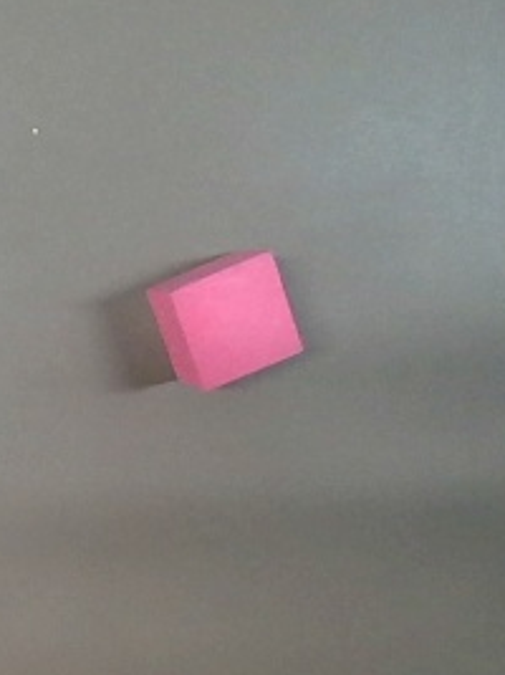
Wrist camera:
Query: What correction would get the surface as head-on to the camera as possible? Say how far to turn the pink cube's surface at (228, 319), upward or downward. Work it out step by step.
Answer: Normal (right, down, forward): (0.30, 0.07, -0.95)
Result: turn it 3 degrees upward
